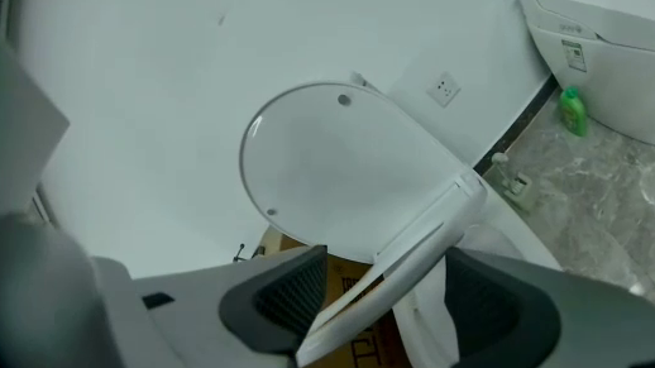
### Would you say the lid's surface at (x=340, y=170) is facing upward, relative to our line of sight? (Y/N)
N

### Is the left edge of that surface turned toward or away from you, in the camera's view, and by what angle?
Away from me by 3°

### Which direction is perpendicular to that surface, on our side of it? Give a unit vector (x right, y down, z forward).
[-0.09, 0.59, -0.80]

